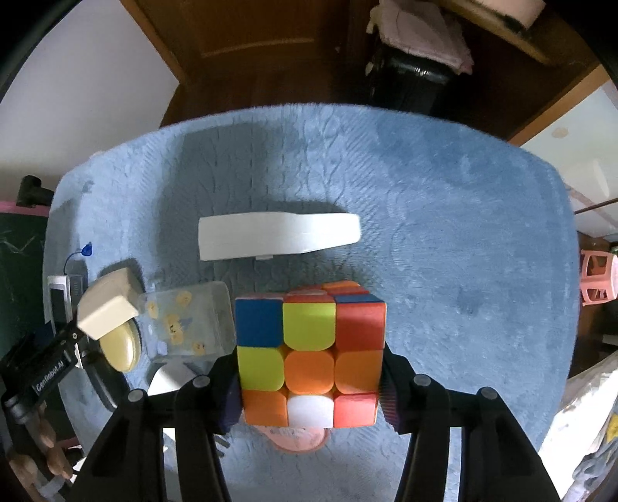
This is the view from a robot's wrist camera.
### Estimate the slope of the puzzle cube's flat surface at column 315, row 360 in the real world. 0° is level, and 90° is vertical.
3 degrees.

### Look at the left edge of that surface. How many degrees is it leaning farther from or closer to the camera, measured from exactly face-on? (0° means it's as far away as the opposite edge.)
Farther by 1 degree.

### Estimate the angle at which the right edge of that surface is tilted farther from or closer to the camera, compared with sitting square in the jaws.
Closer by 2 degrees.

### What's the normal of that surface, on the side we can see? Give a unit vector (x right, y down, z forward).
x=-0.04, y=-0.08, z=-1.00

